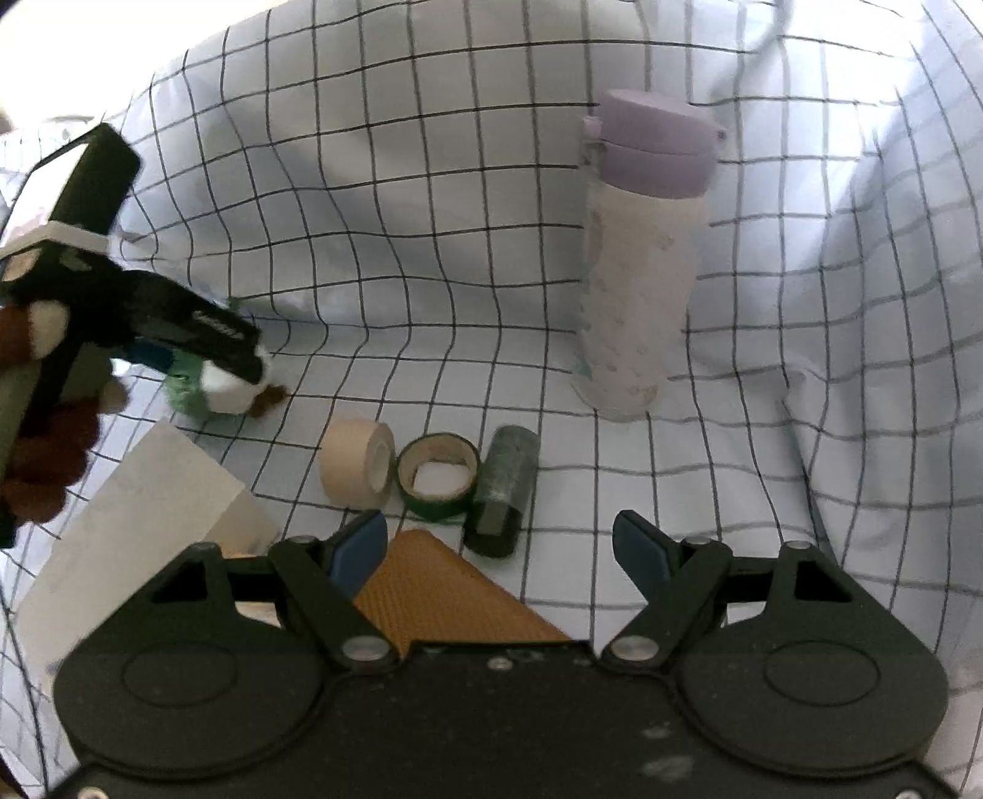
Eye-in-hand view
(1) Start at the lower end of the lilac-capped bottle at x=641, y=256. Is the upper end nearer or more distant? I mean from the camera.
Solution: Nearer
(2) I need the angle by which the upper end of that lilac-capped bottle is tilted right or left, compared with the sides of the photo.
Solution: 8° right
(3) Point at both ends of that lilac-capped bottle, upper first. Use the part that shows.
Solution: x=657, y=93 and x=613, y=421
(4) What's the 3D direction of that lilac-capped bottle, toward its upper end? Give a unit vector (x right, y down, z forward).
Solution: (-0.07, -0.69, -0.72)
